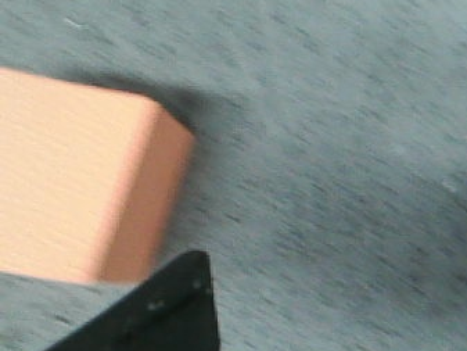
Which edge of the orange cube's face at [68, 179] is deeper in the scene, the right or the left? the left edge
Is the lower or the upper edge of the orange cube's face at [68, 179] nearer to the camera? the lower edge
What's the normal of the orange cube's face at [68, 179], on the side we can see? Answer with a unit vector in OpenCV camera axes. [-0.12, -0.16, -0.98]
